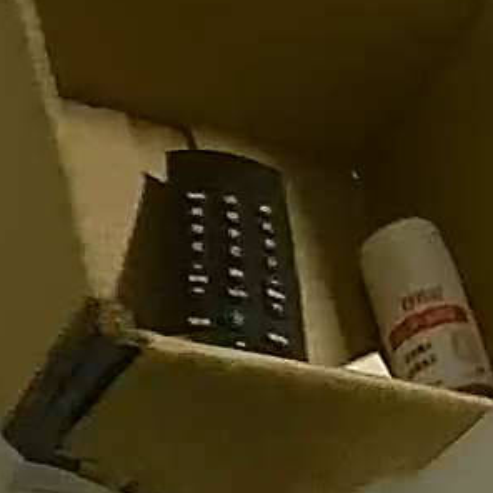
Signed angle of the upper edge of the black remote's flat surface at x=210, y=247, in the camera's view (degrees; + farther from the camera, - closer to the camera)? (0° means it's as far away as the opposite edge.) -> 56
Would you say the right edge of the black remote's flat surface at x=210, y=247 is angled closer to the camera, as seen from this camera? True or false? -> false
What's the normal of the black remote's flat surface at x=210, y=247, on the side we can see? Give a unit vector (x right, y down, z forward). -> (0.24, -0.81, -0.54)
